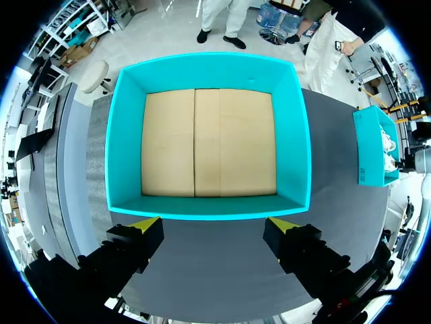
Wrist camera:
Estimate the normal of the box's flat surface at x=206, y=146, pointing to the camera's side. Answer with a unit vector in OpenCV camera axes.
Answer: (0.02, -0.03, -1.00)
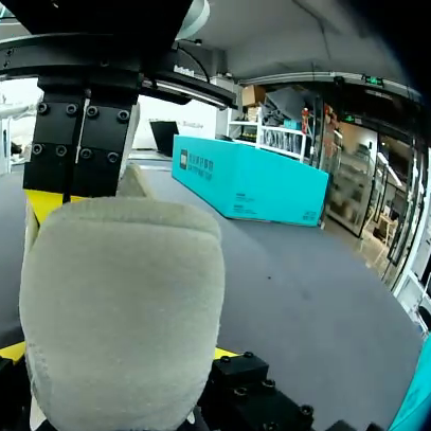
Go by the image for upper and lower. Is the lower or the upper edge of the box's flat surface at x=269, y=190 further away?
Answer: lower
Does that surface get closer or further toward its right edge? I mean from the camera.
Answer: further
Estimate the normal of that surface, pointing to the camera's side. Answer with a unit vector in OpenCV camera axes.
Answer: (0.43, 0.38, -0.82)
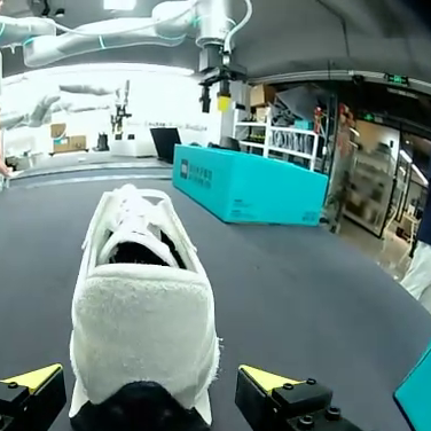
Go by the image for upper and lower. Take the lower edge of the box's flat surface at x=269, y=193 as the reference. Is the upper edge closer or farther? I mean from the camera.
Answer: closer
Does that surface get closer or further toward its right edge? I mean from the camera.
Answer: further
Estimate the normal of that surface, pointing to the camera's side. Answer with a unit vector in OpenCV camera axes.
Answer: (0.42, 0.31, -0.85)
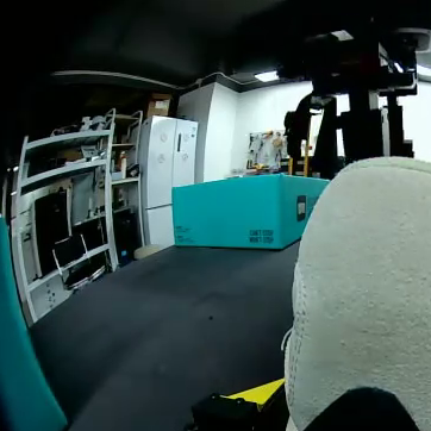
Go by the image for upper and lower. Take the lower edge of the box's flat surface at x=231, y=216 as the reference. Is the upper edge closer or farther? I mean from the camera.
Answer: closer
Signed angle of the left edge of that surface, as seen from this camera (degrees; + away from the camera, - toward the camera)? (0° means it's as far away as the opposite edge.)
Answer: 36
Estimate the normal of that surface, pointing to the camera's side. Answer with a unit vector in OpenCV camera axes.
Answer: (-0.63, 0.13, -0.77)
